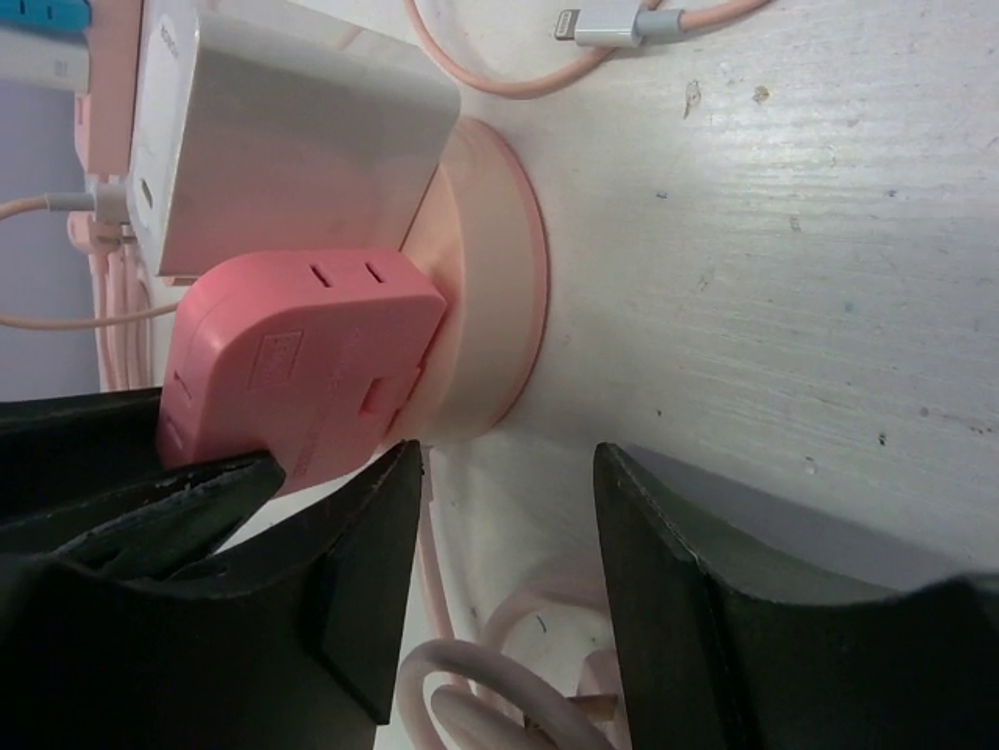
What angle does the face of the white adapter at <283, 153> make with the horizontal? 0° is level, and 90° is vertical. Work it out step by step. Normal (right, down, forward): (0.49, 0.72, -0.50)
Up: (-0.73, 0.09, -0.68)
Result: 87 degrees.
